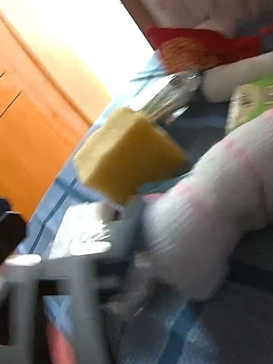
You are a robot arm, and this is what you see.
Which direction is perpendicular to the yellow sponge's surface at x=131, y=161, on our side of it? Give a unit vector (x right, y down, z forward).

(0.38, 0.33, -0.86)

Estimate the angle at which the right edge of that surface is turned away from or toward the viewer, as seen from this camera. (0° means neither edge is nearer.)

22° away

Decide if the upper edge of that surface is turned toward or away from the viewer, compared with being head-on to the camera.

toward

